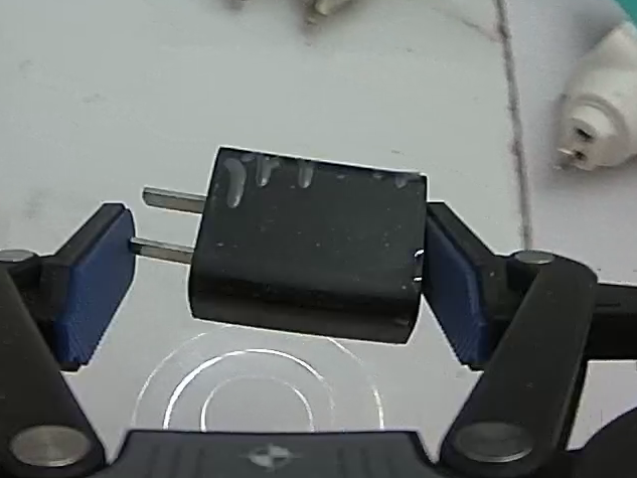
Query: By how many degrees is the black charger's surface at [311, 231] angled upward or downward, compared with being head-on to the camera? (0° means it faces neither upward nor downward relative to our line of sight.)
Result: upward by 30 deg
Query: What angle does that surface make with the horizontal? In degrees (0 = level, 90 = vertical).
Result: 10 deg
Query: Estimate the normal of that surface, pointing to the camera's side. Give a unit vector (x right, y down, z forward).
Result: [0.04, -0.50, -0.87]
